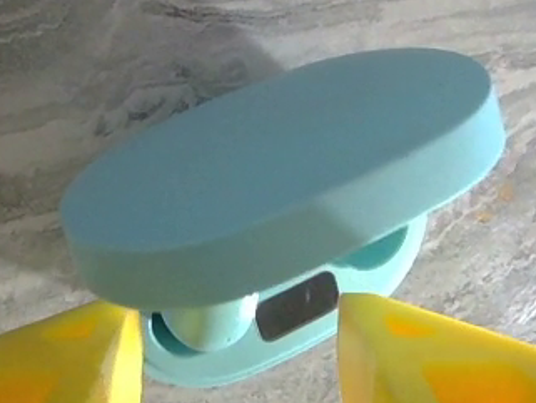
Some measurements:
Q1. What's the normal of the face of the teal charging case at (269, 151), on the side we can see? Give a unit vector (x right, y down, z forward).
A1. (-0.27, -0.83, -0.49)

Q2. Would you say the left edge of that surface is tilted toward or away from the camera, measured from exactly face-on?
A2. Away from the camera

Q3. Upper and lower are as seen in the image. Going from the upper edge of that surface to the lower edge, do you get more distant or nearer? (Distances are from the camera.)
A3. Nearer

